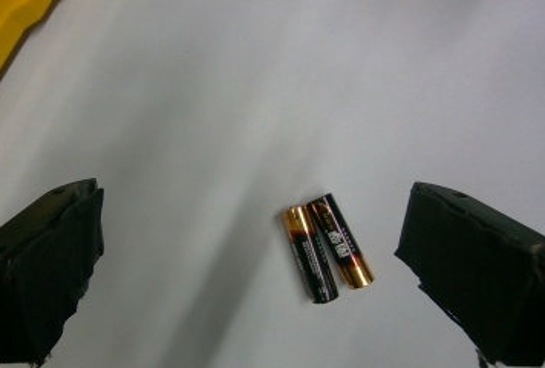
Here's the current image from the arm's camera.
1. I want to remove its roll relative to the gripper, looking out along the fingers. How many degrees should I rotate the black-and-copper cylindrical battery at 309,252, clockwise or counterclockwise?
turn it clockwise by 20 deg
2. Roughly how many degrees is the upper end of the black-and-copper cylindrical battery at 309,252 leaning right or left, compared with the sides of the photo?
left by 19 deg
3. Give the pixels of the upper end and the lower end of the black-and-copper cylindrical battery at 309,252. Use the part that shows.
293,206 and 326,302
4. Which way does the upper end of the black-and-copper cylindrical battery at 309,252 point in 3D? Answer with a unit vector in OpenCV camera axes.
[-0.33, -0.94, 0.06]
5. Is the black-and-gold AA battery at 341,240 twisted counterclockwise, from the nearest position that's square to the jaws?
yes
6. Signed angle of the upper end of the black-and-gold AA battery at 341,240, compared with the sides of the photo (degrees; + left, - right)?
27
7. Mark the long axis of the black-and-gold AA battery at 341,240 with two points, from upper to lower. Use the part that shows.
319,198 and 364,286
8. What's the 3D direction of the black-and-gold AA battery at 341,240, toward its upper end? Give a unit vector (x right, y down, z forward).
[-0.44, -0.90, 0.05]
